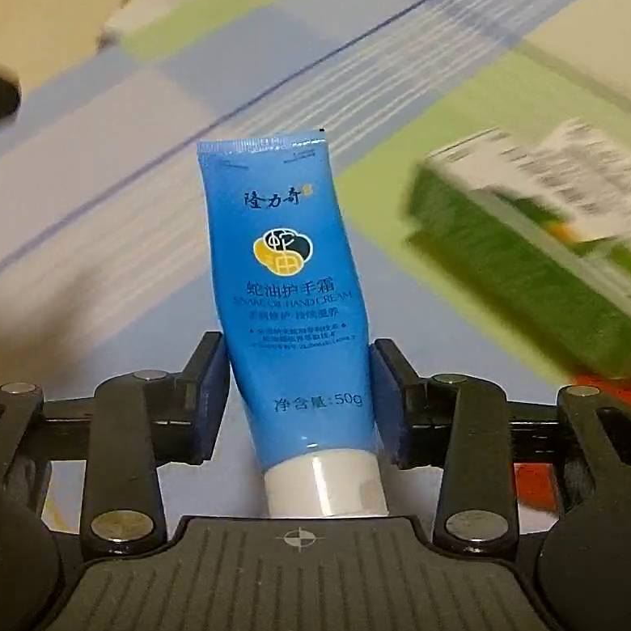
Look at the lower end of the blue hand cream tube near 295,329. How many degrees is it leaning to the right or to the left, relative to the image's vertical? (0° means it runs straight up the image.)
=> 9 degrees to the right.
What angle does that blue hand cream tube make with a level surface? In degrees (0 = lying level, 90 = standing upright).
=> 26 degrees.
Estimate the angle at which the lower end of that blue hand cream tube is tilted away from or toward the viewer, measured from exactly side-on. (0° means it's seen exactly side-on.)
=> 2 degrees toward the viewer.
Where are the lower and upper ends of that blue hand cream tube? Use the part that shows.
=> 326,526 and 265,130
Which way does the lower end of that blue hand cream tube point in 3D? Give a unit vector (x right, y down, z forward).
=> x=0.15, y=0.99, z=-0.05
